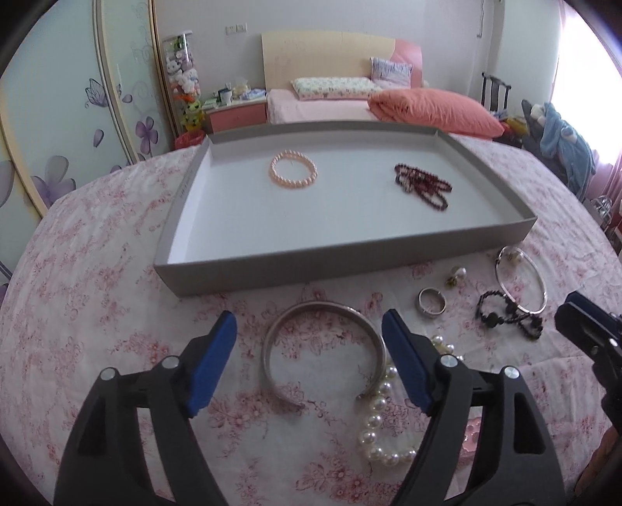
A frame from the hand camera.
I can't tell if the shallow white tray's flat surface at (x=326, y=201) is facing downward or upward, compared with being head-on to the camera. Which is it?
up
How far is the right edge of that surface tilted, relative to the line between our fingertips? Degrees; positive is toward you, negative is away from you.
1
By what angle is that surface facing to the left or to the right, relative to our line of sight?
3 deg right
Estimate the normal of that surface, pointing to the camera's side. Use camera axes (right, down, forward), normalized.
(-0.01, -0.63, -0.78)
